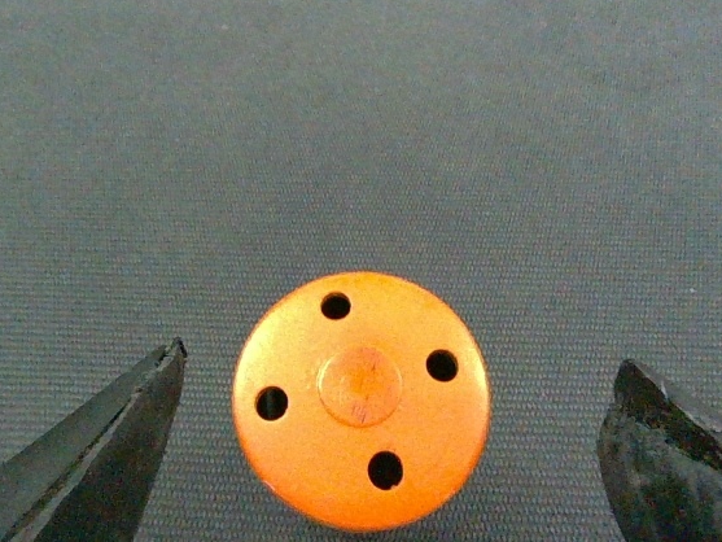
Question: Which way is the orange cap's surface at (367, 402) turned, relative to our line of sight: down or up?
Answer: Up

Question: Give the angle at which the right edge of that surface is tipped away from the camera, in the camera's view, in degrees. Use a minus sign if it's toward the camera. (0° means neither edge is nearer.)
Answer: 3

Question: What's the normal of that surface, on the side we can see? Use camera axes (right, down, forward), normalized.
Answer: [0.04, -0.47, -0.88]

